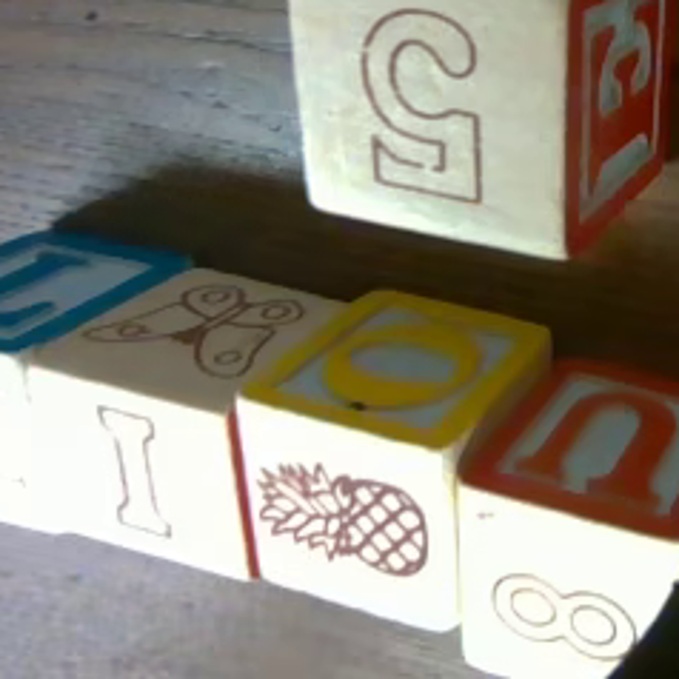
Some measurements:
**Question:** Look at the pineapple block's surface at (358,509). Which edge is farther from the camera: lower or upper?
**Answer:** Lower.

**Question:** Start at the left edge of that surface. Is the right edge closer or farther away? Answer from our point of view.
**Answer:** Closer.

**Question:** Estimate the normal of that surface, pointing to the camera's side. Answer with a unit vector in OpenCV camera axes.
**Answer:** [-0.59, 0.46, -0.66]

